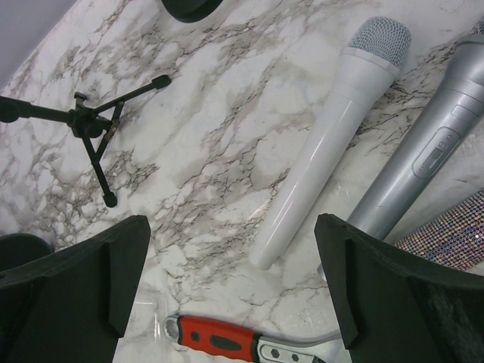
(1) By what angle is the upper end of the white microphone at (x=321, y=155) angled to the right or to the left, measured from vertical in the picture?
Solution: 29° to the right
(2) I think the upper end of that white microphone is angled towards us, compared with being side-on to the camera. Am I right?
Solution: Yes
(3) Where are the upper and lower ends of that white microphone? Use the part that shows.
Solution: (x=395, y=21) and (x=258, y=267)
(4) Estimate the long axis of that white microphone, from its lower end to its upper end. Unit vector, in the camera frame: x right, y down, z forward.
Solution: x=0.40, y=-0.85, z=-0.33
